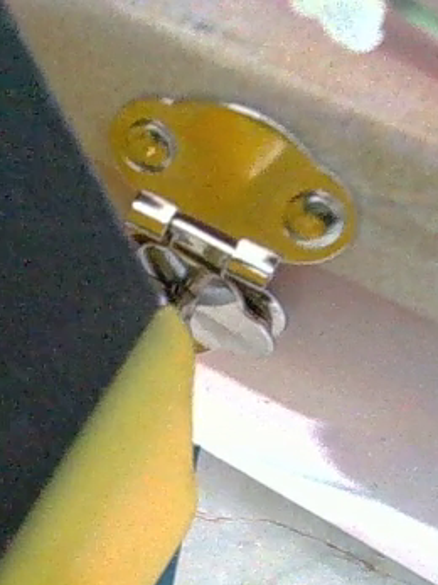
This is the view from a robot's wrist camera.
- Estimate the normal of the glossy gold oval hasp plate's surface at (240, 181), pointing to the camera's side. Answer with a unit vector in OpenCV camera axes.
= (-0.38, 0.63, -0.68)
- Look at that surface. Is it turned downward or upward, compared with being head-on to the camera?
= Down.
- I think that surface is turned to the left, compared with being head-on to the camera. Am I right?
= Yep.
